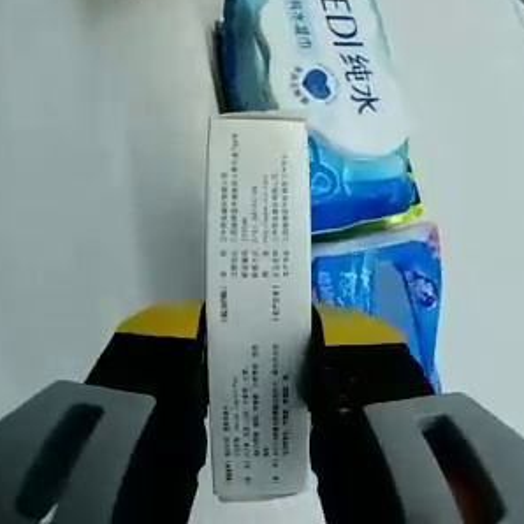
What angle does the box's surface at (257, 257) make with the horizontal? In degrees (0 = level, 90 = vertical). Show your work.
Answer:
Normal (right, down, forward): x=0.09, y=0.04, z=-1.00
Up: x=0.14, y=0.05, z=-0.99
Result: 3 degrees
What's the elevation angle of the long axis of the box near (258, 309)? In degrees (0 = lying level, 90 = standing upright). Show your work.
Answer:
Ends: upper (257, 114); lower (261, 499)
Axis, lower to upper (right, down, forward): x=-0.01, y=-1.00, z=-0.06
Up: x=0.14, y=0.05, z=-0.99
Result: 1 degree
